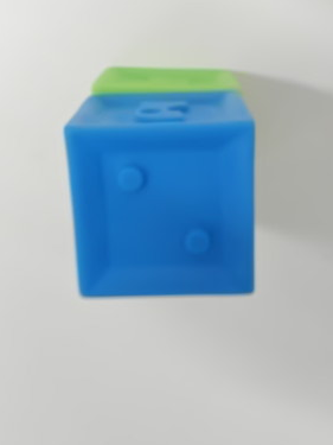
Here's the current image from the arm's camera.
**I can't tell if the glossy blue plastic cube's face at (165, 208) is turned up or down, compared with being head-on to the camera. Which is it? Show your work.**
Normal (right, down, forward): (-0.01, 0.34, -0.94)
Result: down

